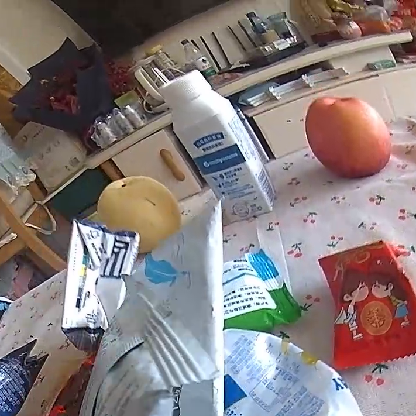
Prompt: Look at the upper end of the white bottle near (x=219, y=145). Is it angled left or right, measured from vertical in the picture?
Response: Left

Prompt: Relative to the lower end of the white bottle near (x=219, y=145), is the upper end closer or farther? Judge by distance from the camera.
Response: Closer

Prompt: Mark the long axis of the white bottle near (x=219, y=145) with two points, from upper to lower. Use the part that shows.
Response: (x=177, y=77) and (x=254, y=216)

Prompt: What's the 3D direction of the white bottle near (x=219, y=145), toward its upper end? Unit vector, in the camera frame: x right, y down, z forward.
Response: (-0.42, -0.85, -0.31)

